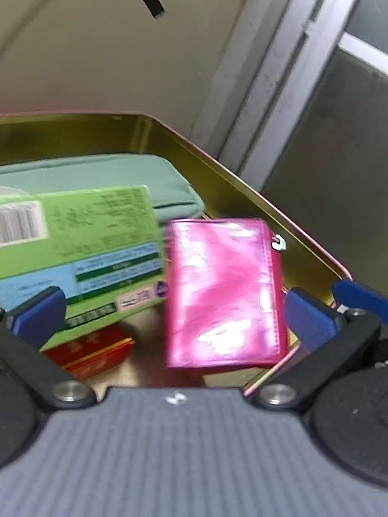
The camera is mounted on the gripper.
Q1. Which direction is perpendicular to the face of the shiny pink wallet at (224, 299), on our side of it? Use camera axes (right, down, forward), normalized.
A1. [0.01, -0.46, -0.89]

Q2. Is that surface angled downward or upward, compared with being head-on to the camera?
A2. up

